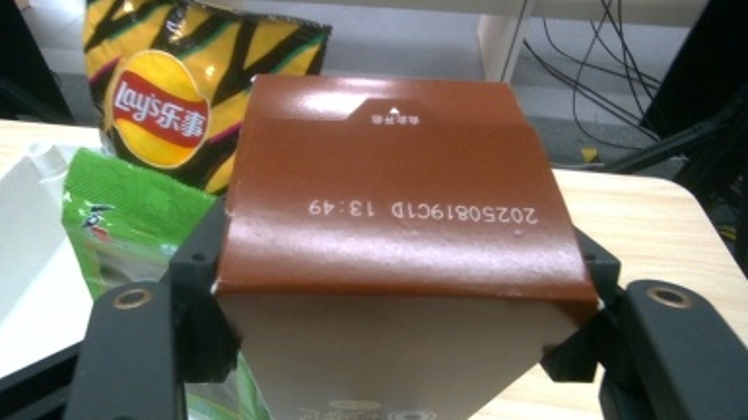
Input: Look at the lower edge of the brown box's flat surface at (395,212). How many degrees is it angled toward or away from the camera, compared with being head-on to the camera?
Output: toward the camera by 36 degrees
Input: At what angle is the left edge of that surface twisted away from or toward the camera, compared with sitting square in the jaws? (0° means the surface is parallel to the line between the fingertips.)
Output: toward the camera by 1 degree
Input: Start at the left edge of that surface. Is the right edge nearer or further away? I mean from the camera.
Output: further away
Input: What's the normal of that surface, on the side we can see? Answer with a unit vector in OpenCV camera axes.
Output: (0.09, -0.58, -0.81)
